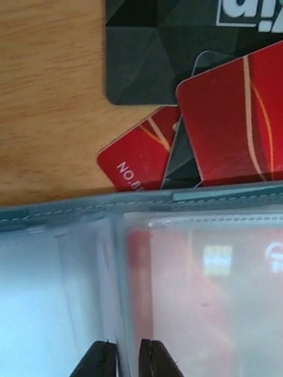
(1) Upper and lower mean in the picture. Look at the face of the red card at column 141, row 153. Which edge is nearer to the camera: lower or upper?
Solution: the upper edge
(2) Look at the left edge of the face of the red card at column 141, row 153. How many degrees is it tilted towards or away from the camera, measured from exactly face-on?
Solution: towards the camera by 7°
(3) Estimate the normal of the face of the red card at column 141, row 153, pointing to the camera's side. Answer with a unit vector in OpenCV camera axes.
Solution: x=0.12, y=0.38, z=-0.92
